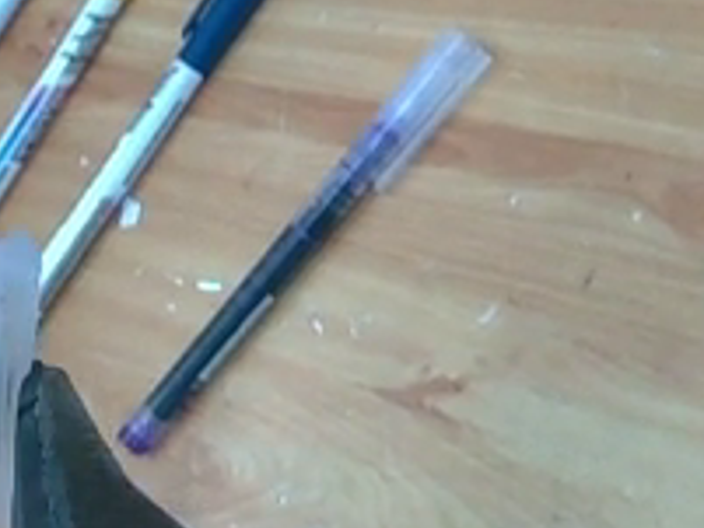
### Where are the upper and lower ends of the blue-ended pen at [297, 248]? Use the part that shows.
[474, 41] and [128, 446]

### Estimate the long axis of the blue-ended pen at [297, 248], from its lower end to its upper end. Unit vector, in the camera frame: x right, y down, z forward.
x=0.64, y=-0.76, z=-0.08

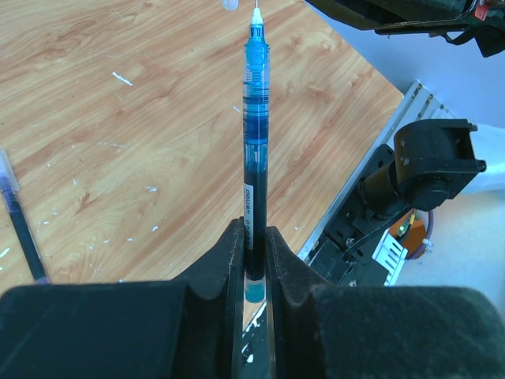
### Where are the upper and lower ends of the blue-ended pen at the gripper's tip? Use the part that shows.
[256, 3] and [254, 302]

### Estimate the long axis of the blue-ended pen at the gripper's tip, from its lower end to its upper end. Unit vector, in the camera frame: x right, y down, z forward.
x=0.00, y=-0.94, z=-0.34

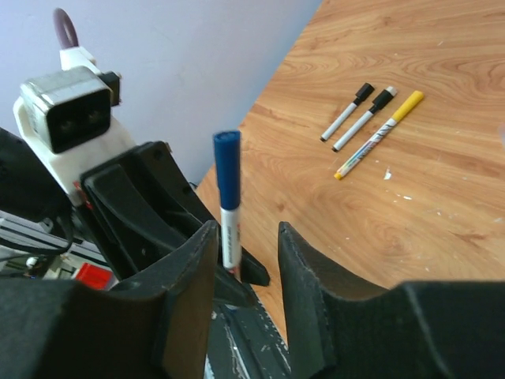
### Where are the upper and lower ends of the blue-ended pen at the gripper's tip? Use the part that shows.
[227, 130] and [232, 278]

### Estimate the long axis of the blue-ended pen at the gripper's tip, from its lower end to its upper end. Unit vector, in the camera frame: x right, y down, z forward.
x=0.02, y=-0.76, z=-0.65

